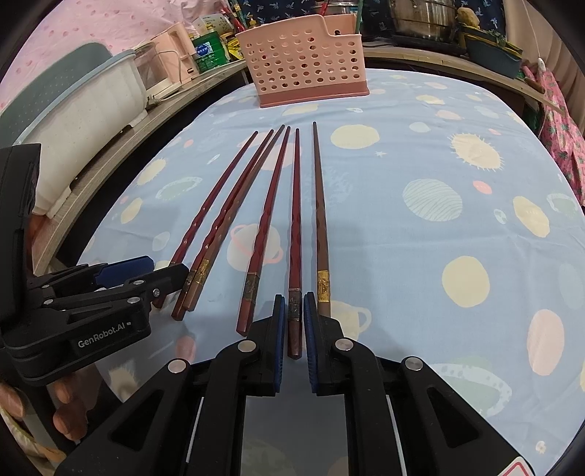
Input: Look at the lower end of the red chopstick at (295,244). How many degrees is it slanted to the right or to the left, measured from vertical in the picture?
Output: 1° left
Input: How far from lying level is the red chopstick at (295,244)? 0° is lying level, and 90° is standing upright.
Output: 1°
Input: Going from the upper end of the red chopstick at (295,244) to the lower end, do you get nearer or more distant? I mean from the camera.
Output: nearer
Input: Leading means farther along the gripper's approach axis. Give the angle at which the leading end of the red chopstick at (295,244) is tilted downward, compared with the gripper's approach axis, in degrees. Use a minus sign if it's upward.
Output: -40
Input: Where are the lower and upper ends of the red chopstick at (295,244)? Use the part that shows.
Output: (294,359) and (297,128)
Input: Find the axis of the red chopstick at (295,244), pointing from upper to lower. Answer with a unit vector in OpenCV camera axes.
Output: [-0.02, 0.80, -0.60]
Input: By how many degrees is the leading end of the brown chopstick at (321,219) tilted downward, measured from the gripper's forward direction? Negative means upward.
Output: -40
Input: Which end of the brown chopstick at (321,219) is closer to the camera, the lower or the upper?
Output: lower
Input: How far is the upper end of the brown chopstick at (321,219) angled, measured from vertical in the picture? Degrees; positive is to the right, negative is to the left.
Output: -3
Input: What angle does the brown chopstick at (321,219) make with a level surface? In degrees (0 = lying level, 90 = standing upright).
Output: 1°
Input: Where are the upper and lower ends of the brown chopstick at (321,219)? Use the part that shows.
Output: (314,122) and (324,316)
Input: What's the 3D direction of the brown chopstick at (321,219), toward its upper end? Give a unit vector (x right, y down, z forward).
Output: [0.04, -0.80, 0.60]
